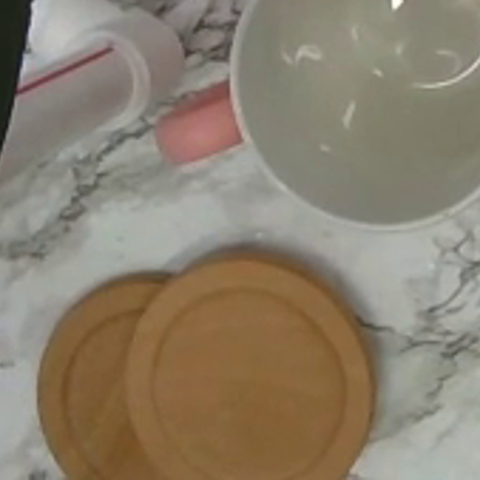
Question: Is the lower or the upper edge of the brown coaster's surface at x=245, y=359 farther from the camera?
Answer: Lower

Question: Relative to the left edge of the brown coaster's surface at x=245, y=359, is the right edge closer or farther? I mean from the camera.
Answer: Closer

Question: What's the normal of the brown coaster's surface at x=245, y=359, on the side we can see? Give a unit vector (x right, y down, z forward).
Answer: x=-0.25, y=0.32, z=-0.91

